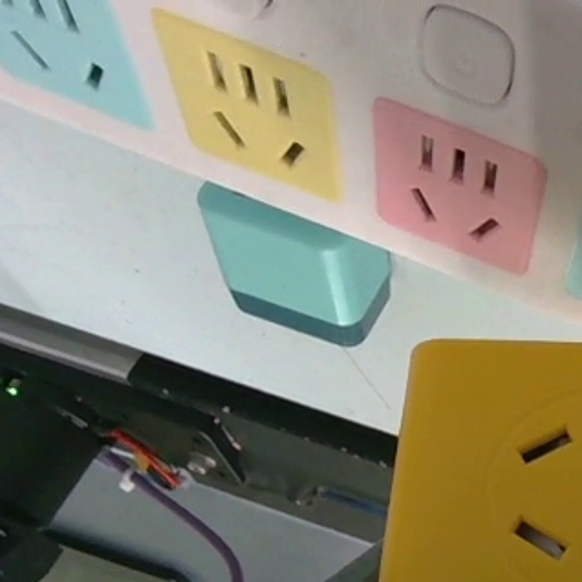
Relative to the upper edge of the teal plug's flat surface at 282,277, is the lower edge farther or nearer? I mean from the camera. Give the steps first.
Normal (right, down, forward): (-0.45, 0.74, -0.50)
Result: farther
